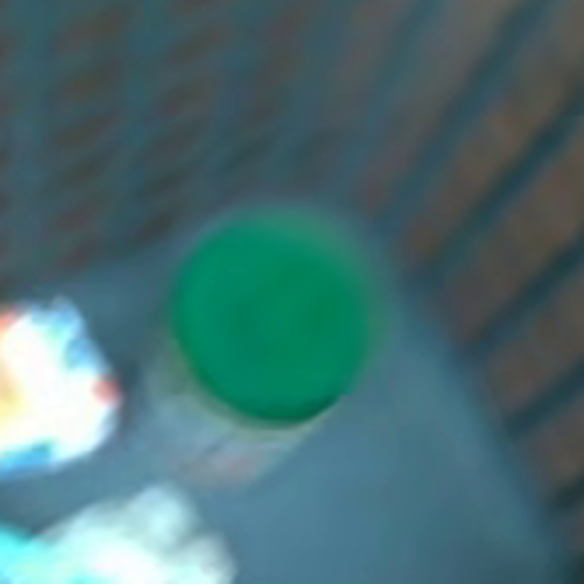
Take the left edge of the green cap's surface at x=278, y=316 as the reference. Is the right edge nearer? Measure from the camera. no
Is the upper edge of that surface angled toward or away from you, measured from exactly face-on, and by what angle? 25° away from me
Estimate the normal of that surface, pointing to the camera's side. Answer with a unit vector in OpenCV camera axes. x=0.19, y=-0.43, z=-0.88
